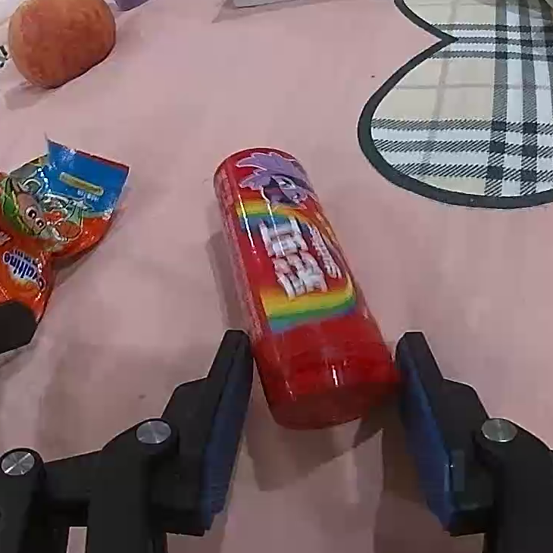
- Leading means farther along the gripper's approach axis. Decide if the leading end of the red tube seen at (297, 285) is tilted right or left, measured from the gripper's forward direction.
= Left
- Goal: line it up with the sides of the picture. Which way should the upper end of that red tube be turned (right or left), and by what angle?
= Turn it 19° right
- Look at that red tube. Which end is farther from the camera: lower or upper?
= The upper end
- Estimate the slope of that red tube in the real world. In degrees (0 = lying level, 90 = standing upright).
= 0°
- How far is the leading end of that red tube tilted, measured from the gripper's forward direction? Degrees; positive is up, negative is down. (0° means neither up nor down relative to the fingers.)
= 33
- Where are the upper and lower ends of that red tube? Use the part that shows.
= (252, 147) and (345, 422)
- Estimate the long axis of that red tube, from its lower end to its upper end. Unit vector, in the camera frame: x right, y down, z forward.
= (-0.24, -0.78, 0.58)
